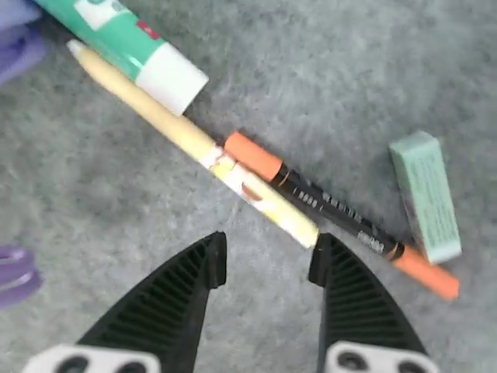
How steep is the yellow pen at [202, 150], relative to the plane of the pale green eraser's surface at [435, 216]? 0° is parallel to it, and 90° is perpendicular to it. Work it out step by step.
Ends: left [67, 43]; right [317, 241]
Axis, right to left (right, down, forward): [-0.77, -0.61, -0.18]
Other normal: [0.22, 0.28, -0.93]
Result: 10 degrees.

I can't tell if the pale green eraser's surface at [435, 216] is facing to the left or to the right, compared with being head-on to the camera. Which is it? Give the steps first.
Normal (right, down, forward): [0.22, 0.28, -0.93]
Result: Right.

